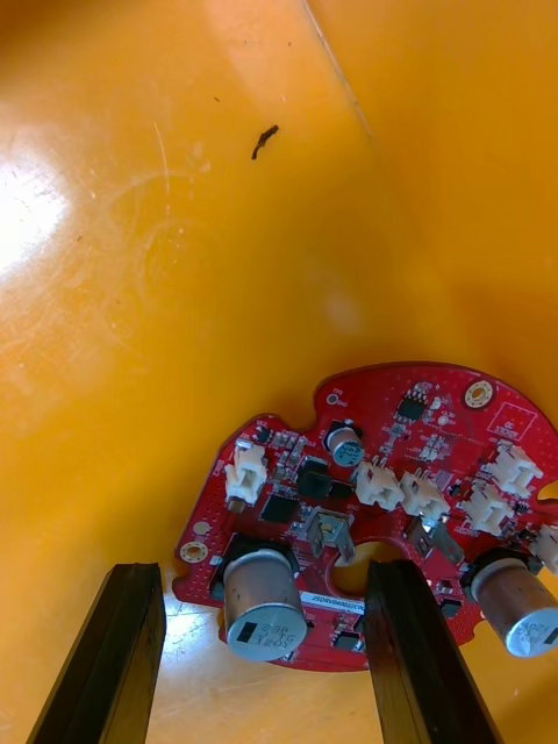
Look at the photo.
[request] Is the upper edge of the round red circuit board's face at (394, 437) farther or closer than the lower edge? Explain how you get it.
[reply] Normal (right, down, forward): x=0.16, y=0.38, z=-0.91
Result: Closer.
